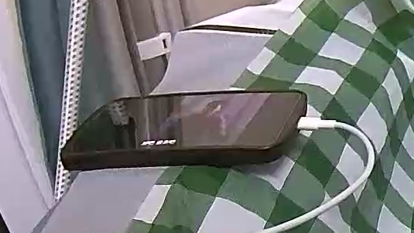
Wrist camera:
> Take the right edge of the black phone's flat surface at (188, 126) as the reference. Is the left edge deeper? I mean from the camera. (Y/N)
Y
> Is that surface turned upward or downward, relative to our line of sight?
up
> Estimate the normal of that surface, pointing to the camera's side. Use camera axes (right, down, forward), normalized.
(-0.19, -0.88, -0.43)
